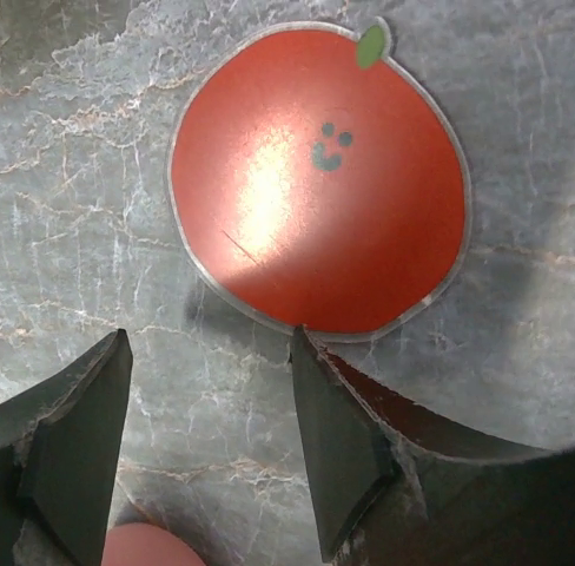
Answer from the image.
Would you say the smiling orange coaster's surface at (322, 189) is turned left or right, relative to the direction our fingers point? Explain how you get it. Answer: Normal (right, down, forward): (-0.32, 0.22, -0.92)
Fingers: (-0.09, -0.77, 0.63)
Result: left
